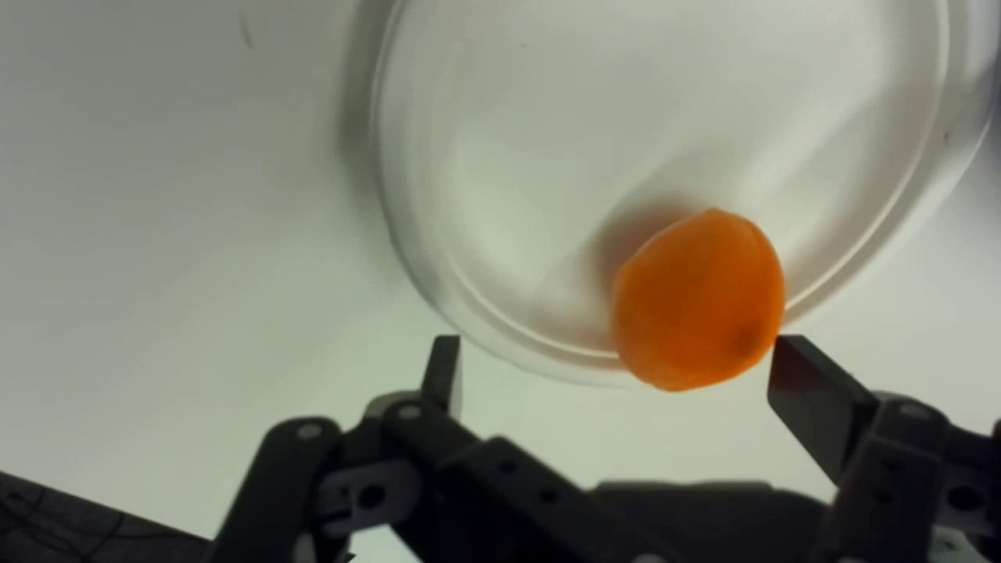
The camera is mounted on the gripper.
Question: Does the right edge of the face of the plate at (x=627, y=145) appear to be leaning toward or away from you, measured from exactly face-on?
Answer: away

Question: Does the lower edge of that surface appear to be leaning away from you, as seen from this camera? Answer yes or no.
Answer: yes

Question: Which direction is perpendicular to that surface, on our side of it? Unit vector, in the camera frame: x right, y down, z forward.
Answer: x=0.11, y=0.53, z=-0.84

